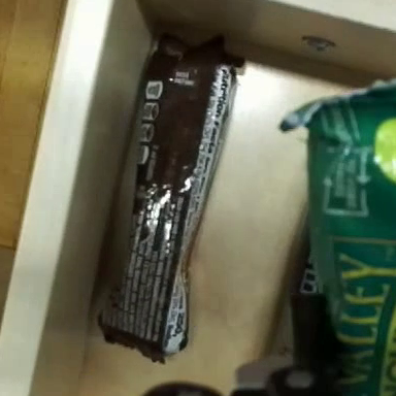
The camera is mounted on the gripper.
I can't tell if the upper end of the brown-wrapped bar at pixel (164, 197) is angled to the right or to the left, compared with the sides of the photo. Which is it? to the right
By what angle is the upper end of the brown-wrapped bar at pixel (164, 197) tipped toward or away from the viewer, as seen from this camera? 2° away from the viewer
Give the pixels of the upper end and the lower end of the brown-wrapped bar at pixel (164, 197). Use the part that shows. (194, 31) and (135, 358)
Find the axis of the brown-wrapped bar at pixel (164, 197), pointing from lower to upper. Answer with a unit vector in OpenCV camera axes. x=0.18, y=-0.98, z=0.04
